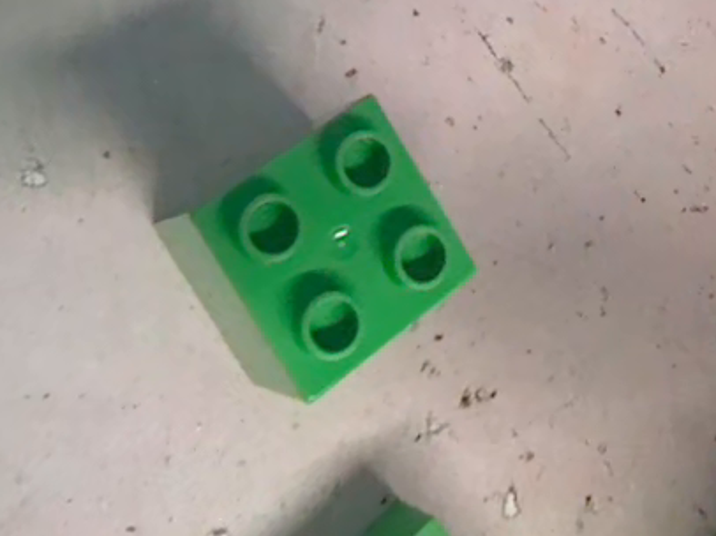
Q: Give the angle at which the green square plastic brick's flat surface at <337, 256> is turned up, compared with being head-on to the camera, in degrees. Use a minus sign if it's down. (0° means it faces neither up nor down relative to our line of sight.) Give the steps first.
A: Normal (right, down, forward): x=0.27, y=0.04, z=-0.96
Result: -2
